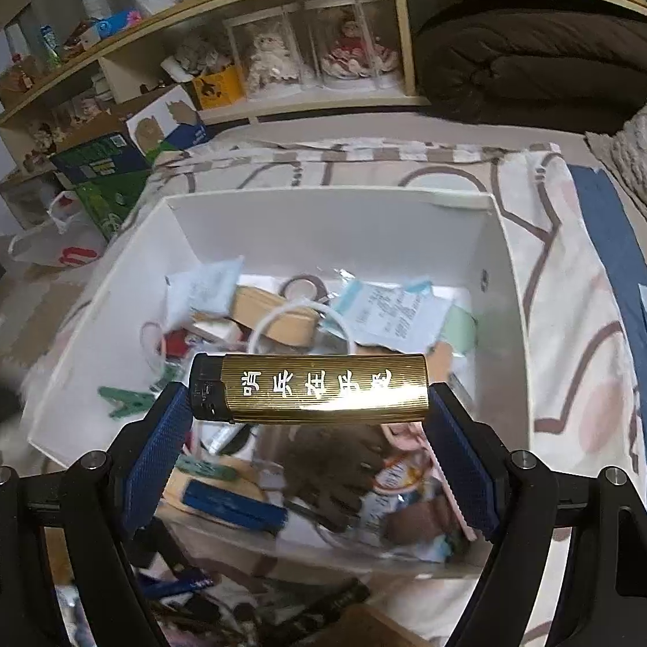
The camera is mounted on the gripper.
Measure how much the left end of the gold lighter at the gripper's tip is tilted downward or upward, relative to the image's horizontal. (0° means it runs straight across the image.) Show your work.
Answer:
Ends: left [189, 387]; right [427, 386]
Result: 0°
